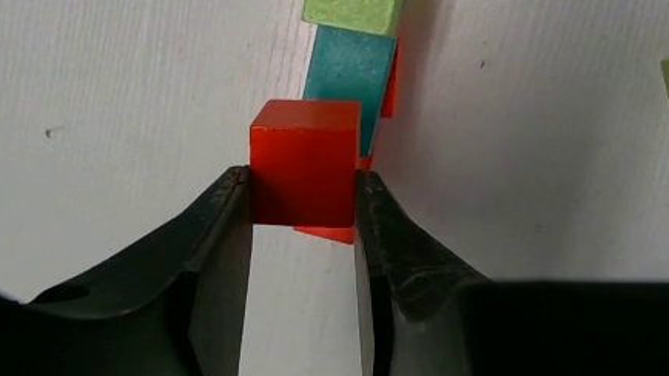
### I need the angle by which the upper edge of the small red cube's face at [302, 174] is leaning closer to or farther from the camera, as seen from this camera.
21° closer to the camera.

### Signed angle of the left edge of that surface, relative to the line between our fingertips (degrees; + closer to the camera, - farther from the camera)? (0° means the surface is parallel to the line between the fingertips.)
-5

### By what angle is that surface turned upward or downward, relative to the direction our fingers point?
35° upward.

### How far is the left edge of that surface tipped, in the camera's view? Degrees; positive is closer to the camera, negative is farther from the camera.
-8

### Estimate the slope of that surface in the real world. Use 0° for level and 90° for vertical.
11°.

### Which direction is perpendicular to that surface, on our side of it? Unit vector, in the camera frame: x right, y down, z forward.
x=-0.09, y=0.38, z=-0.92

